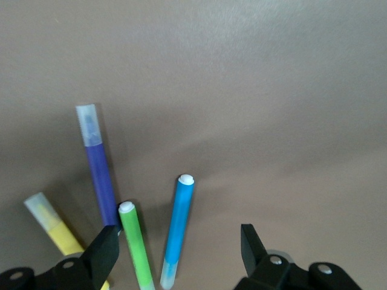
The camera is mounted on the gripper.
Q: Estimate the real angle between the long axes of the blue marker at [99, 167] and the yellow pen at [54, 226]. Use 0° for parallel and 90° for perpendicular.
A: 21°
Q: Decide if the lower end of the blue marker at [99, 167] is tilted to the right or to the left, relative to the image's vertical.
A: To the right
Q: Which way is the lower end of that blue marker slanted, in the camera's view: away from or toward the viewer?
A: Away from the viewer
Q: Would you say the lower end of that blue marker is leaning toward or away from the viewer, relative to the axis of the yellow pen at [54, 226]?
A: Away from the viewer
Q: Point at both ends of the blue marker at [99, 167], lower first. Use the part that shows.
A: [113, 230] and [85, 105]
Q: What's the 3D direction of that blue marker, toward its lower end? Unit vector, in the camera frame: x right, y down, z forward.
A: x=0.11, y=0.96, z=0.24
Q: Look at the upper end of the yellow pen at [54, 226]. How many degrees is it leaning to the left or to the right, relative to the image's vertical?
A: 37° to the left
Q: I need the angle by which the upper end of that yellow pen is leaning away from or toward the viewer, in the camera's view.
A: 12° toward the viewer
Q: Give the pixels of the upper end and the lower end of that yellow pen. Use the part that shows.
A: [31, 196] and [76, 256]
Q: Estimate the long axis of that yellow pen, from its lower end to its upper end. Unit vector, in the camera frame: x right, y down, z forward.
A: x=-0.46, y=-0.86, z=-0.21
